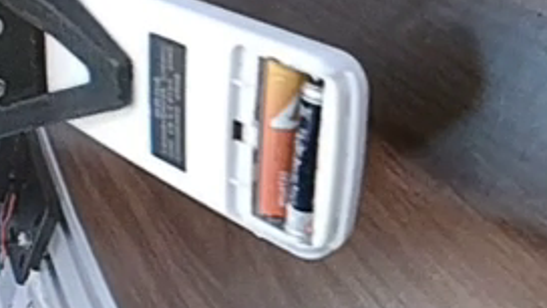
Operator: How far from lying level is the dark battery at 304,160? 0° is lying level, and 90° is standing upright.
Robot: 26°.
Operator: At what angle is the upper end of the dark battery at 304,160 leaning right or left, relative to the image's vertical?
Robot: Right by 6°.
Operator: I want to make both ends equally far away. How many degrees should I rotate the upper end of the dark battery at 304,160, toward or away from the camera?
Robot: Turn it away from the camera by 25°.
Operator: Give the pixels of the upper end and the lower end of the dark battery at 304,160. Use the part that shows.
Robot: 314,82 and 297,240
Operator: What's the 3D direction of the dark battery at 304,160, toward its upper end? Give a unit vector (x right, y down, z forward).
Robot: [0.09, -0.91, -0.41]
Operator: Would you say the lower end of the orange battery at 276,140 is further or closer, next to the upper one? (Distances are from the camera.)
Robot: Further.
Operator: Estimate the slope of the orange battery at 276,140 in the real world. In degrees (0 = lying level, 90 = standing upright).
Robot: 27°.
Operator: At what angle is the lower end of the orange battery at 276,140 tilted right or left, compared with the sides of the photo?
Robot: Left by 5°.
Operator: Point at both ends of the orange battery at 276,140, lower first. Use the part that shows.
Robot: 270,219 and 284,61
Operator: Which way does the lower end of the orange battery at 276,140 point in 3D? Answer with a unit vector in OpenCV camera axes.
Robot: [-0.07, 0.90, 0.43]
